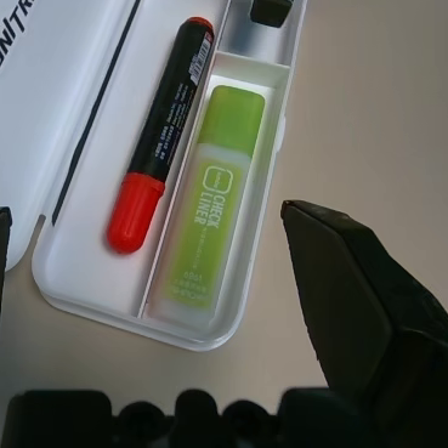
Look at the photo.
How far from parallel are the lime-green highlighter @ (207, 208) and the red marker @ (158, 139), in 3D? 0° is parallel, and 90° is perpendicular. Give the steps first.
Ends: upper (239, 88); lower (175, 324)
Axis, lower to upper (right, down, forward): [0.23, -0.91, 0.36]
Other ends: upper (201, 18); lower (118, 252)
Other axis, lower to upper: [0.24, -0.89, 0.38]
Result: 2°
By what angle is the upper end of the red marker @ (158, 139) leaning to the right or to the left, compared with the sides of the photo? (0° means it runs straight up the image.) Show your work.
Ends: upper (201, 18); lower (118, 252)
Result: Right by 19°
